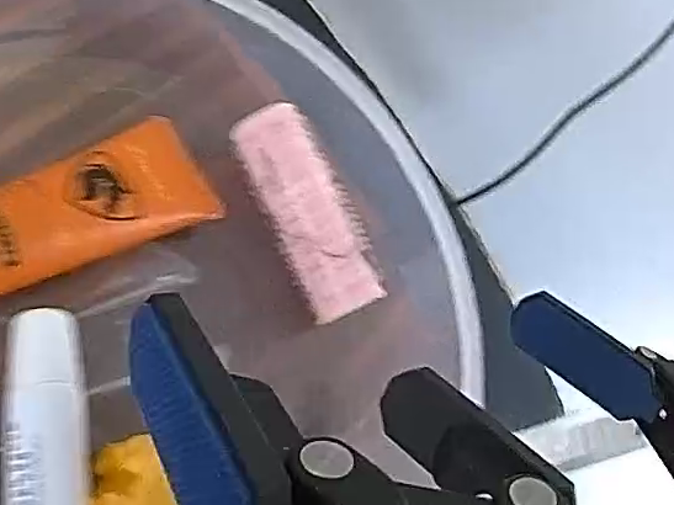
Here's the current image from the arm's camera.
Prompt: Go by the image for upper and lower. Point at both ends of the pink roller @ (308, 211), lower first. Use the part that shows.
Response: (353, 313) and (258, 109)

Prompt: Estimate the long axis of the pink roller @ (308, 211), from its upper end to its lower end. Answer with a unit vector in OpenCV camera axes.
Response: (0.44, 0.90, -0.04)

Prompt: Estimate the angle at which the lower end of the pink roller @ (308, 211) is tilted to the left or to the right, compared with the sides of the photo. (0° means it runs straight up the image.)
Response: to the right by 25 degrees

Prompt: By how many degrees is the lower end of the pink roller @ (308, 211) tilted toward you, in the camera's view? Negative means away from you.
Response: 6

